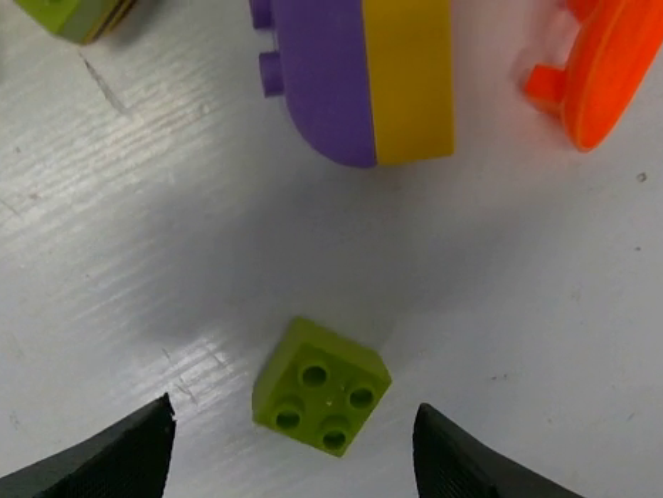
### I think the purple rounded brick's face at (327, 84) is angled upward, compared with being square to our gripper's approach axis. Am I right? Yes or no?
Yes.

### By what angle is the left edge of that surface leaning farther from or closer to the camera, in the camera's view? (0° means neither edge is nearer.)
Closer to the camera by 2°.

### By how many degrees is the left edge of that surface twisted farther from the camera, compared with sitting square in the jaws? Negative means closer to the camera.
-1

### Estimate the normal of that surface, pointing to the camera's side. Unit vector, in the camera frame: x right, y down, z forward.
[0.04, 0.25, -0.97]

